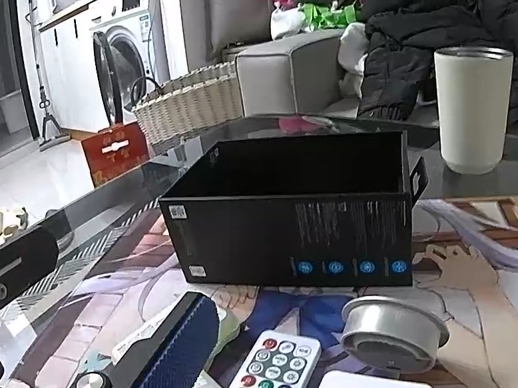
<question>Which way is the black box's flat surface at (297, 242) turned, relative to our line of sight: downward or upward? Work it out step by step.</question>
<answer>Normal (right, down, forward): x=-0.30, y=0.46, z=-0.84
Result: down</answer>
